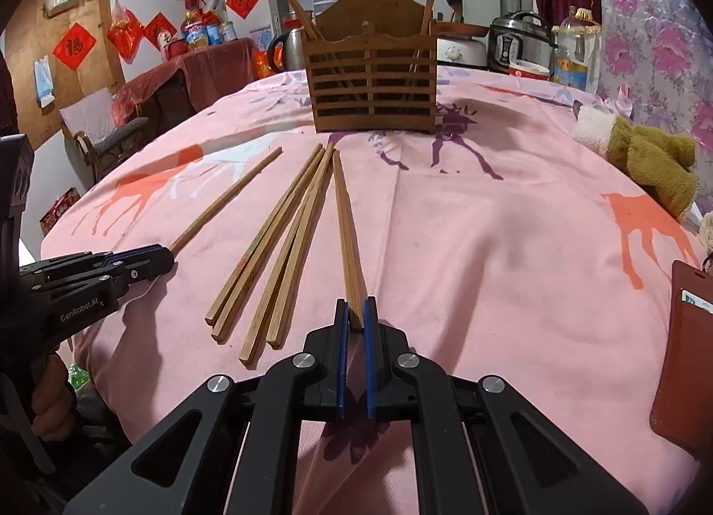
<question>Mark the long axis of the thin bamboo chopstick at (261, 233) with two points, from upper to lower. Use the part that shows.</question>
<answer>(321, 145) and (208, 324)</answer>
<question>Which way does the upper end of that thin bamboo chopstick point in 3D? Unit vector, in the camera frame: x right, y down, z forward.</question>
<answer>(0.20, -0.73, 0.66)</answer>
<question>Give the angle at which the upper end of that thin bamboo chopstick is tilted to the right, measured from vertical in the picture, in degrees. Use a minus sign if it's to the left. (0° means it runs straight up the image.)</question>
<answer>32</answer>
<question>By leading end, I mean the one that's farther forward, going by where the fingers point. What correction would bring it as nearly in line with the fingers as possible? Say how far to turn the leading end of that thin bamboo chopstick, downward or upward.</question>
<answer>turn it 29 degrees down</answer>
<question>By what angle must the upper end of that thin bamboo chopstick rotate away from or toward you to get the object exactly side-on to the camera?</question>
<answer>turn it 44 degrees toward me</answer>
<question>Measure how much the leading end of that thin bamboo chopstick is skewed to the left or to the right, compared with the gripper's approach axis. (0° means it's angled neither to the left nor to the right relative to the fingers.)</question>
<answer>13 degrees right</answer>
